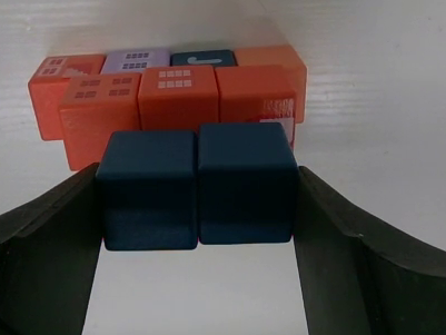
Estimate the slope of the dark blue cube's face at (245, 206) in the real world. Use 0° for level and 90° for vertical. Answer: 7 degrees
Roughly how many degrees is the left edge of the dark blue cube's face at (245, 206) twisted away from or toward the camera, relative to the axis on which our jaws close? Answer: toward the camera by 3 degrees
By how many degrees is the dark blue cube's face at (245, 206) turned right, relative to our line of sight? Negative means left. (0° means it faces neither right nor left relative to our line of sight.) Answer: 7
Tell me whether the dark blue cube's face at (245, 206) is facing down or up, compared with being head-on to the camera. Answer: down
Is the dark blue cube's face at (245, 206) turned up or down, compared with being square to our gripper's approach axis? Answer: up
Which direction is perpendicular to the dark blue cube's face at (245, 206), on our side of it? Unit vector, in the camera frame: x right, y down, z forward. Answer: [0.05, 0.48, -0.88]
